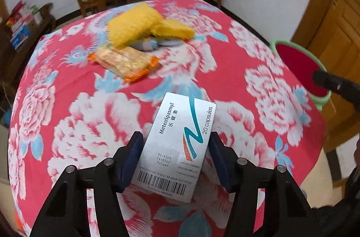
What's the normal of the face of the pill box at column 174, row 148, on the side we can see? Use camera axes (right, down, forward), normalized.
x=-0.02, y=-0.37, z=-0.93
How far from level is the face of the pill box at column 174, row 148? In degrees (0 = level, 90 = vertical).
6°.
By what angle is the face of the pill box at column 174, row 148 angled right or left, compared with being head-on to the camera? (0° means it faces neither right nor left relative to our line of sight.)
Left by 3°.
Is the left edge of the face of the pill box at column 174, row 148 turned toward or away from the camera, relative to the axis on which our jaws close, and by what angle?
Away from the camera by 3°.
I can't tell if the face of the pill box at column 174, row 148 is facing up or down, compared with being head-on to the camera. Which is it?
Up.
